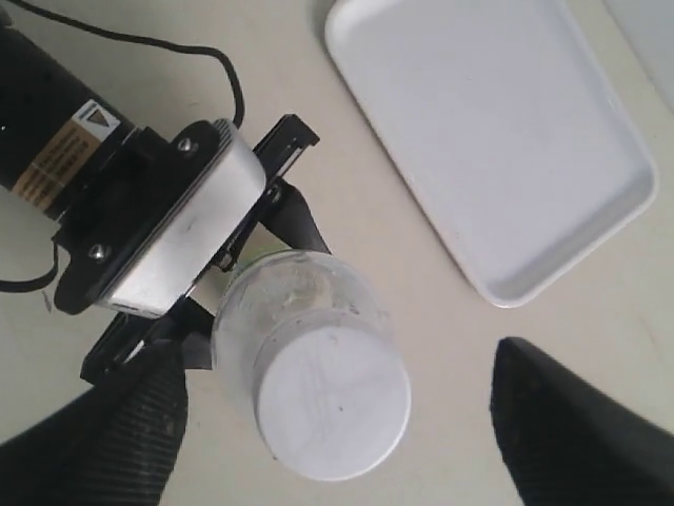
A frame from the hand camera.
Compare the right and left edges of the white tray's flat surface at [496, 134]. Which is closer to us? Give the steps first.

Normal (right, down, forward): x=0.25, y=-0.05, z=-0.97
Result: Left

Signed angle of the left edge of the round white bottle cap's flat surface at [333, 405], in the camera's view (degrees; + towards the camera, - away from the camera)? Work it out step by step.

Normal (right, down, forward): x=0.14, y=-0.11, z=-0.98
Result: 8

